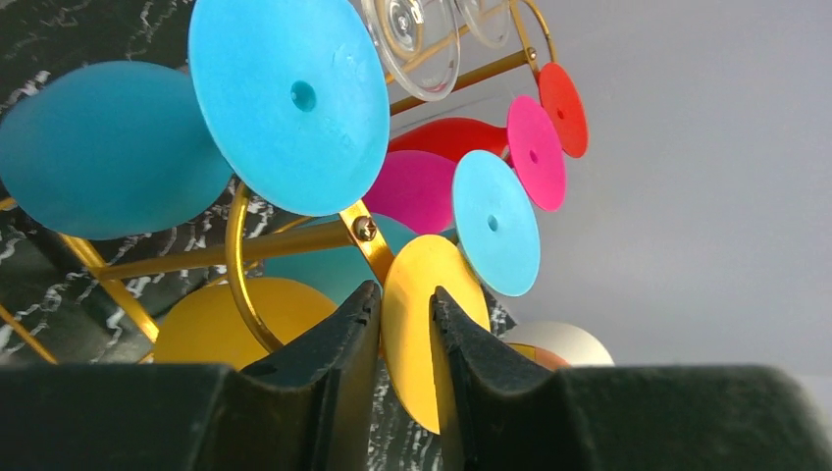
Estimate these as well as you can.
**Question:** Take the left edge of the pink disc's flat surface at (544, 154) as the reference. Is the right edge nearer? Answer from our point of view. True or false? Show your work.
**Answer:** Normal (right, down, forward): x=0.69, y=-0.21, z=-0.69
Result: False.

